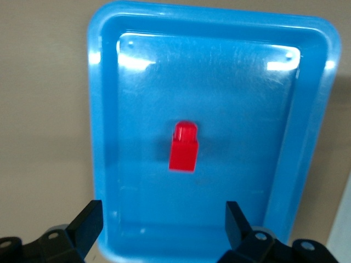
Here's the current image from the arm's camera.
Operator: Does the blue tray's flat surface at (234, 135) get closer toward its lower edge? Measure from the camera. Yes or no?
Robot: no
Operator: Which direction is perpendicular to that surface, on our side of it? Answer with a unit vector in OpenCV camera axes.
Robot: x=0.02, y=0.29, z=-0.96
